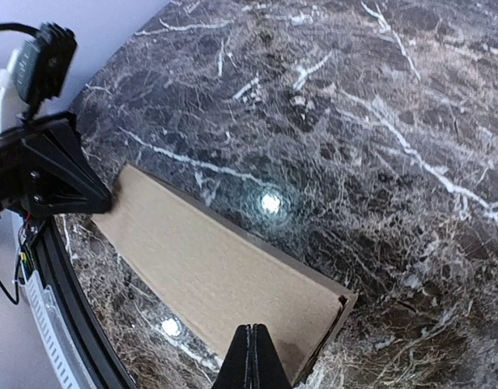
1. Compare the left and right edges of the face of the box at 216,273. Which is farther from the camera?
The left edge.
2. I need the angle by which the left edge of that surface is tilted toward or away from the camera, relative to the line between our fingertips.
21 deg away from the camera.
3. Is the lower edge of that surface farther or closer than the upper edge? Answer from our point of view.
Closer.
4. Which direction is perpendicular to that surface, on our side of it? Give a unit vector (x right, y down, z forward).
(-0.38, -0.37, -0.85)
